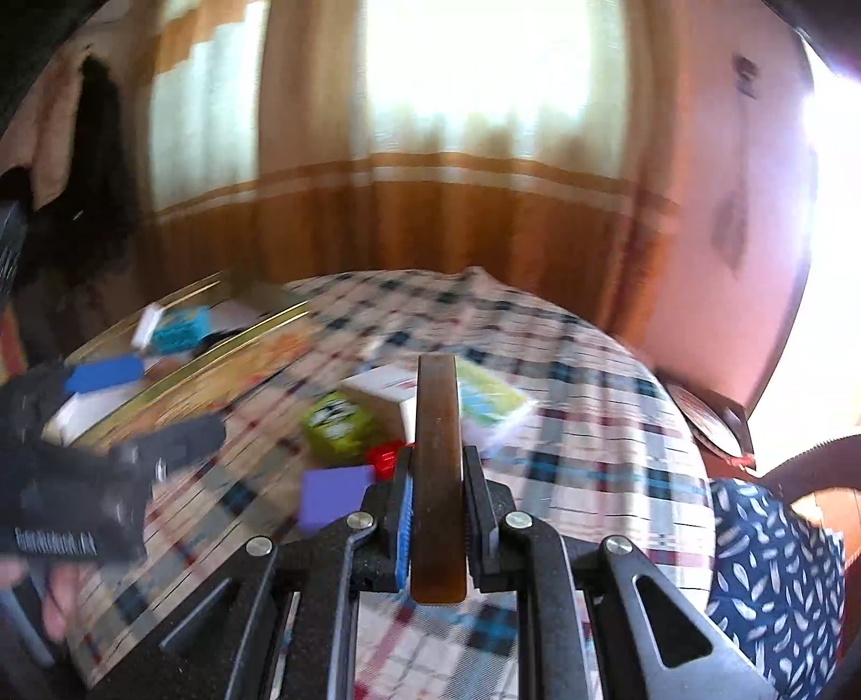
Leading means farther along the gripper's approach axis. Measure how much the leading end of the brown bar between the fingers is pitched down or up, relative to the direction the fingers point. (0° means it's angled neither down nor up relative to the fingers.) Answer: up by 35°
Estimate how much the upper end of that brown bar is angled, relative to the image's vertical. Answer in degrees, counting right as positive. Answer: 0
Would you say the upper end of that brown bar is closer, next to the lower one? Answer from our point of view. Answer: no
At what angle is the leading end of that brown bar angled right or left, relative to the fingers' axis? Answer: 0°
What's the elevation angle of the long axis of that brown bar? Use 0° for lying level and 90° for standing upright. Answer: 15°
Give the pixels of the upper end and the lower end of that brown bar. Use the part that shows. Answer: [438, 354] and [437, 604]
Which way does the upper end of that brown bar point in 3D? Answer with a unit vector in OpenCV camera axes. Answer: [0.02, -0.72, 0.70]
